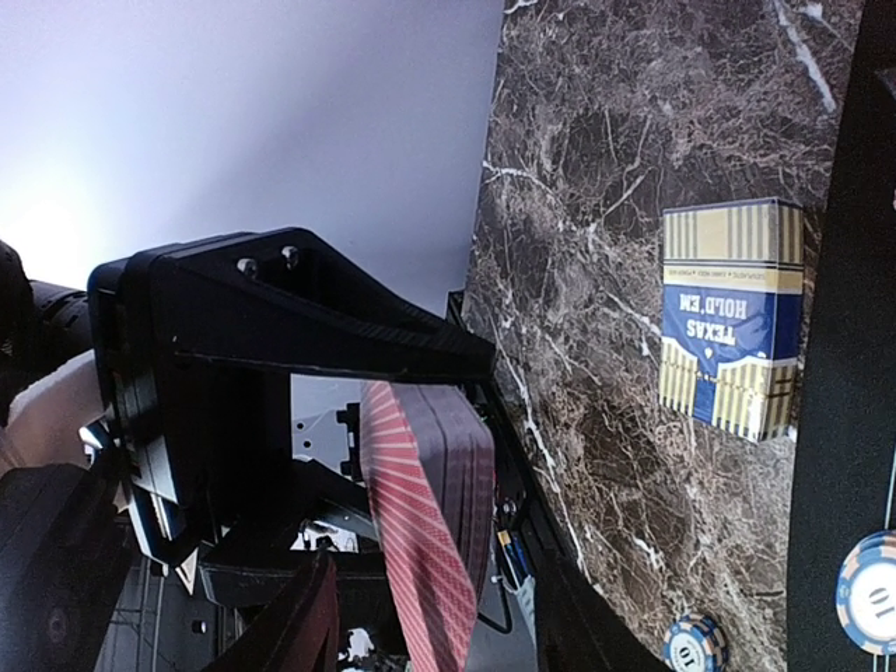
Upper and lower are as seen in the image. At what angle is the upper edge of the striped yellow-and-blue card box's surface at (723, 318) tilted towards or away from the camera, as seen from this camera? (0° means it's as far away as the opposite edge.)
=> Towards the camera by 2 degrees
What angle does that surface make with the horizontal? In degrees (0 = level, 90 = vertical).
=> 1 degree
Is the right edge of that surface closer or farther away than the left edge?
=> Closer
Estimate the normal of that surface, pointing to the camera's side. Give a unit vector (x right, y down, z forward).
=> (-0.96, 0.05, -0.26)
